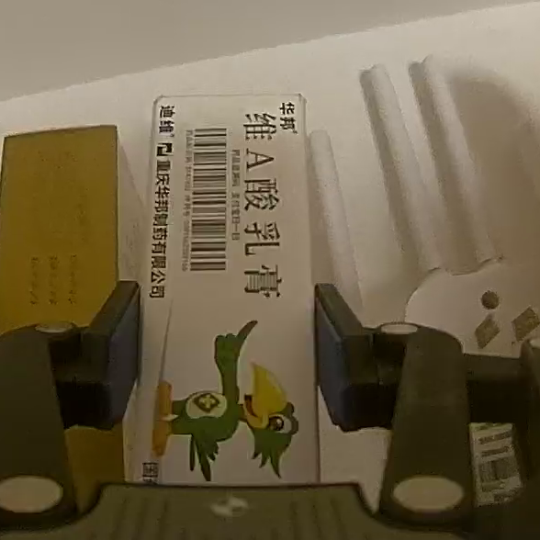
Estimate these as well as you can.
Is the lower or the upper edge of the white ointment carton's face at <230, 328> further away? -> Upper
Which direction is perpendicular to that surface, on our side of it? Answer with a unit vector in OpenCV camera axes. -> [0.02, -0.37, -0.93]
